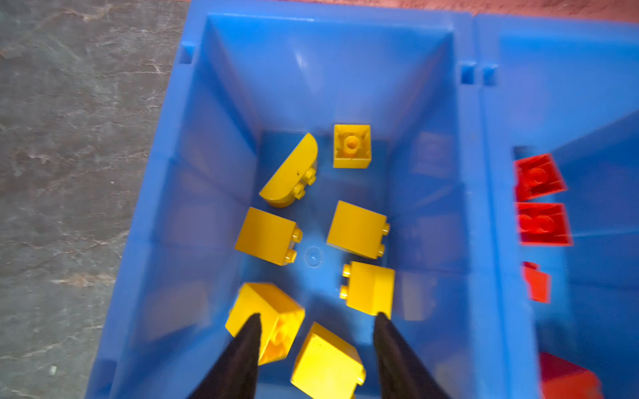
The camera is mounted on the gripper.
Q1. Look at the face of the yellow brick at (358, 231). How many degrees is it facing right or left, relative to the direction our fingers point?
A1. 2° left

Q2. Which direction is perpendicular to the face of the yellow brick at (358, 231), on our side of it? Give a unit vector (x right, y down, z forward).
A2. [-0.01, -0.21, -0.98]

